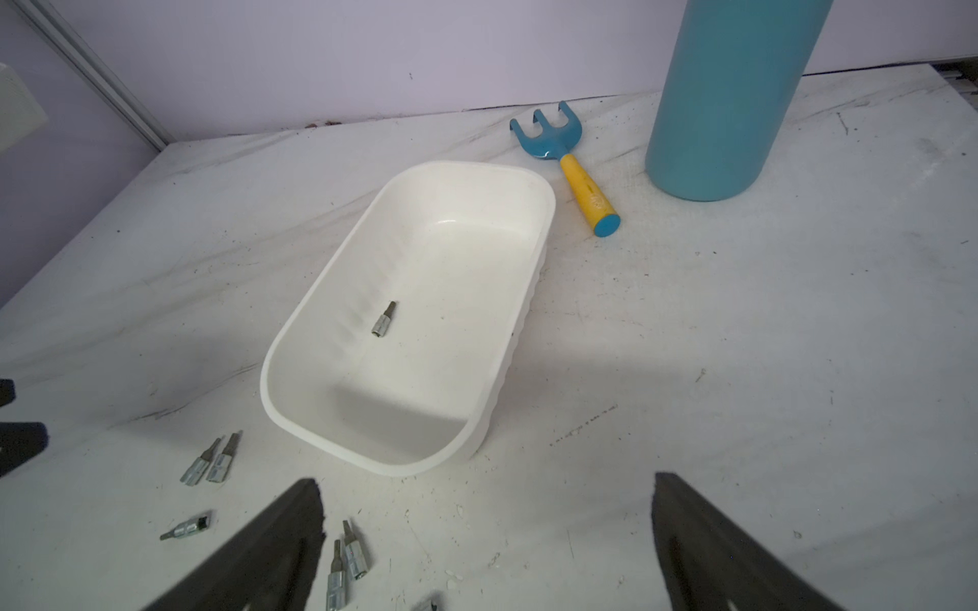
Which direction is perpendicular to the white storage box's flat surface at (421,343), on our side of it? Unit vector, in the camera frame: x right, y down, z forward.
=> [-0.17, -0.55, -0.82]
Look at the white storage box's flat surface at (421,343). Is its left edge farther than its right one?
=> yes
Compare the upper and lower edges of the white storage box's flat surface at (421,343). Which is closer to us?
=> the lower edge
